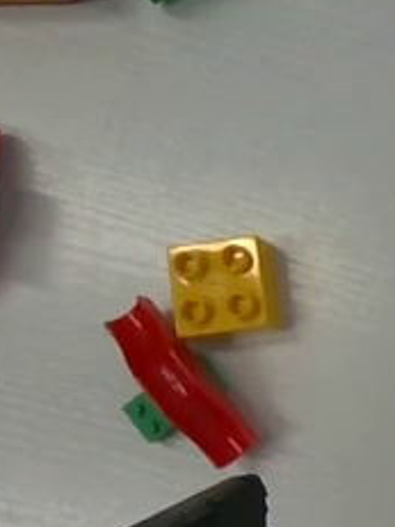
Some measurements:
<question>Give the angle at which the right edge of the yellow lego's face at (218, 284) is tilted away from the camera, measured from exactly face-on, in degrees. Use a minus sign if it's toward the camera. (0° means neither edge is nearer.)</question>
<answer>-20</answer>
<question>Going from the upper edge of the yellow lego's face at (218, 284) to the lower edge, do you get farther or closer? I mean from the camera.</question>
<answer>closer</answer>
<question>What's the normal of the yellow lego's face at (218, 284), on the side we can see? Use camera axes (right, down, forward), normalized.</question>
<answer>[-0.35, -0.16, -0.92]</answer>
